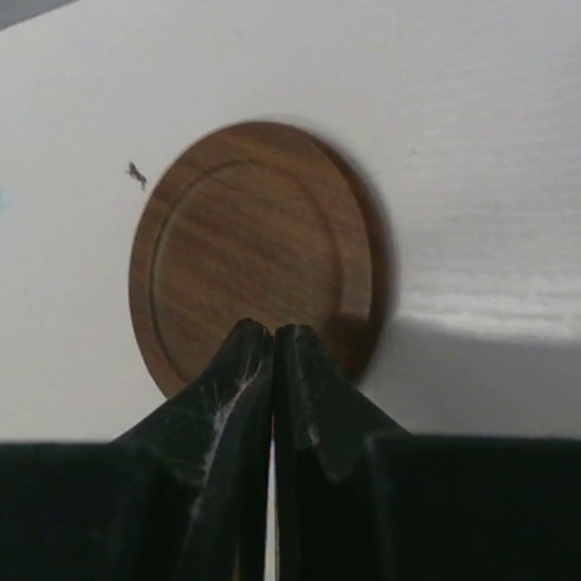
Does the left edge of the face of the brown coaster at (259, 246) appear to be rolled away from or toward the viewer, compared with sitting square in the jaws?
away
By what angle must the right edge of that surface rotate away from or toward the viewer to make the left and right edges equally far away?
turn it away from the viewer by 38°
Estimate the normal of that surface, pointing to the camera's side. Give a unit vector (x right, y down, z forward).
x=-0.57, y=-0.02, z=-0.82
